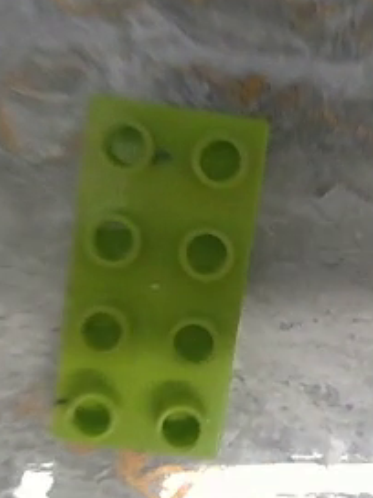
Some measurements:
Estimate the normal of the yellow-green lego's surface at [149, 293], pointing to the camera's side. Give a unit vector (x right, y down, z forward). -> (-0.05, 0.15, -0.99)
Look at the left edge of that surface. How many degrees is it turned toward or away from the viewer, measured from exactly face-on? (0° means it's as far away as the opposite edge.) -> 6 degrees away from the viewer.
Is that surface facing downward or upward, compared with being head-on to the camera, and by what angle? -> 12 degrees downward.
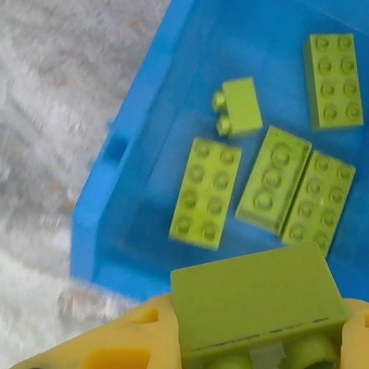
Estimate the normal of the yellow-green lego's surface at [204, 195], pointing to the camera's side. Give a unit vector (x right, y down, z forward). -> (0.01, -0.05, -1.00)
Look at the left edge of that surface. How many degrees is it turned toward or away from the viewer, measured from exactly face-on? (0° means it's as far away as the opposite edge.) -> 3 degrees toward the viewer.
